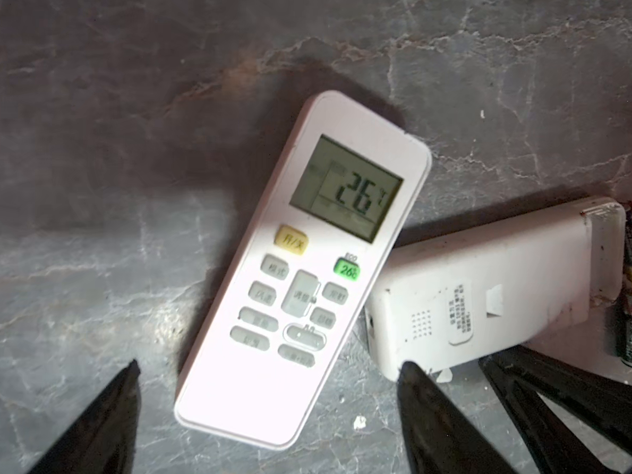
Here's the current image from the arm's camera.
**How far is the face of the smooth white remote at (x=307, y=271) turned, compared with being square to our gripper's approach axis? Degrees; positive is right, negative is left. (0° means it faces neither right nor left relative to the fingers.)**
13

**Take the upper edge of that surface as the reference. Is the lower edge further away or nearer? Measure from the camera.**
Further away

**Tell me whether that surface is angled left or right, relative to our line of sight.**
Right

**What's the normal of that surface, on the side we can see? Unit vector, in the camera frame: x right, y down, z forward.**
(0.35, 0.33, -0.88)

